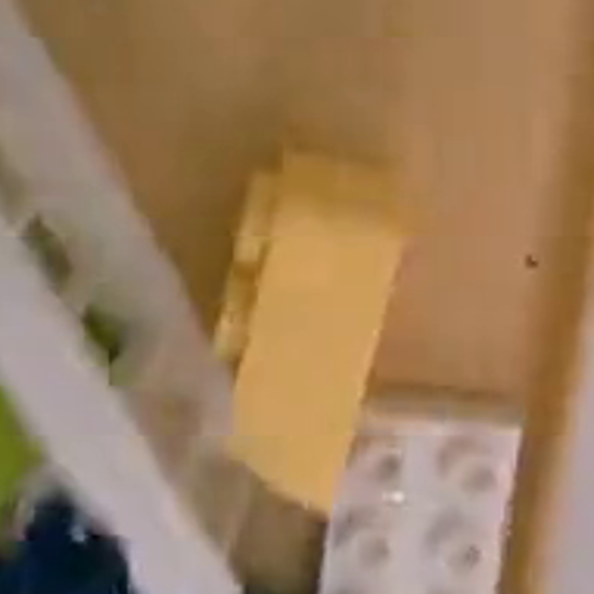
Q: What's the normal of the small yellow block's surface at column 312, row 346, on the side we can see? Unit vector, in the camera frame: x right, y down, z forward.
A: (-0.04, 0.39, -0.92)
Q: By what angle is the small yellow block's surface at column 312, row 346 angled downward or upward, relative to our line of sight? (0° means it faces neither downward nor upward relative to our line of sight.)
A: Down by 25°.
